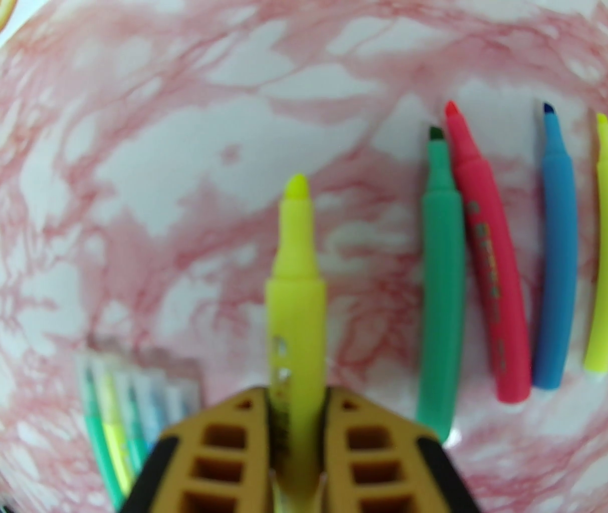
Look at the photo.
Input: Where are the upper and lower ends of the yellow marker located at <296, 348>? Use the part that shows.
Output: <296, 174> and <297, 512>
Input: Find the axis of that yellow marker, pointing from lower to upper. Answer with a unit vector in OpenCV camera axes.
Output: [0.00, -1.00, -0.04]
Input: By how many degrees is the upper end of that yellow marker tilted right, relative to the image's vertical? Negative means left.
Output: 0
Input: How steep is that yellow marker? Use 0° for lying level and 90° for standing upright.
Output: 3°
